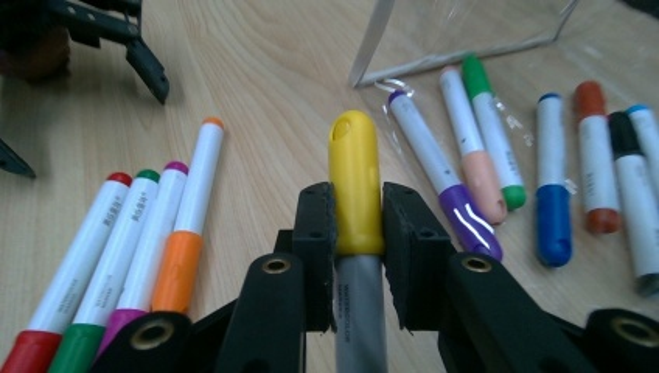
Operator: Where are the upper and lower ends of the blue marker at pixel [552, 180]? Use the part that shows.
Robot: [548, 93] and [555, 266]
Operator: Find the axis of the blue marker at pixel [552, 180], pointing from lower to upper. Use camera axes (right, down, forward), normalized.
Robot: (0.33, -0.77, 0.55)
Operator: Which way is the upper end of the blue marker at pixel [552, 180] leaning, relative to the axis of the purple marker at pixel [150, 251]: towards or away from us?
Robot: away
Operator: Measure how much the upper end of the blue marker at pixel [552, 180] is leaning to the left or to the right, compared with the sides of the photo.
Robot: 2° left
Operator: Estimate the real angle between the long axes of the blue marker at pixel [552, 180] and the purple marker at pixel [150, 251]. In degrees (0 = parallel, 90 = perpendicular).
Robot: 19°
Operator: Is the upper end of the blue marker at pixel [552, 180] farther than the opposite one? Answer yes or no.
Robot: yes
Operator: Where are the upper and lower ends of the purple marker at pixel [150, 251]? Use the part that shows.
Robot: [181, 162] and [113, 354]
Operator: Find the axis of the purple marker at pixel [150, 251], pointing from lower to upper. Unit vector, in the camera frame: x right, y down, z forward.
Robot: (0.01, -0.79, 0.61)
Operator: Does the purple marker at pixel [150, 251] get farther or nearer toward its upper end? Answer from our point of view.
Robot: farther
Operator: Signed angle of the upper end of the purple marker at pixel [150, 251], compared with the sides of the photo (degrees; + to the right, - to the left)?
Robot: 20
